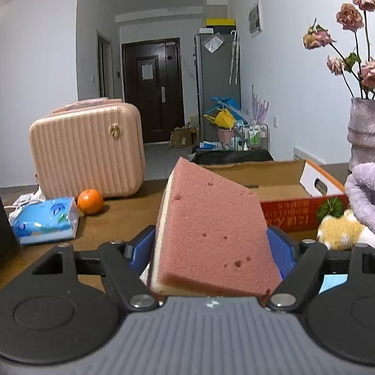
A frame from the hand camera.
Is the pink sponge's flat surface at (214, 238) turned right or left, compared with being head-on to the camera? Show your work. Normal (right, down, forward): (0.35, -0.76, -0.55)
Result: right
